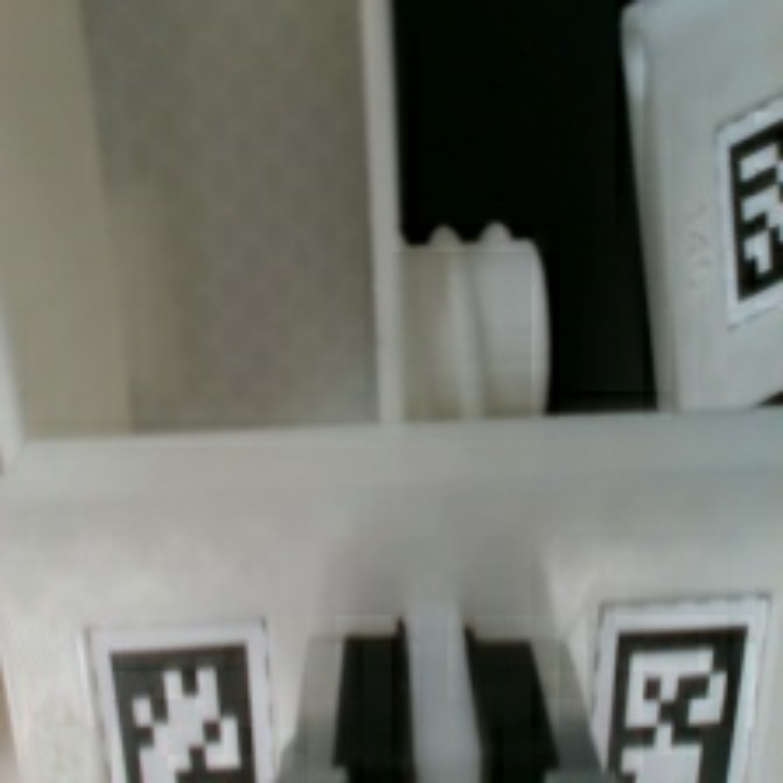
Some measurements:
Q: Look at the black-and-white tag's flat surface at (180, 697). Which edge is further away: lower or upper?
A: lower
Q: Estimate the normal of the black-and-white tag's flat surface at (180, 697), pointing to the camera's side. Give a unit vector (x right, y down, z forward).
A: (0.04, 0.33, -0.94)
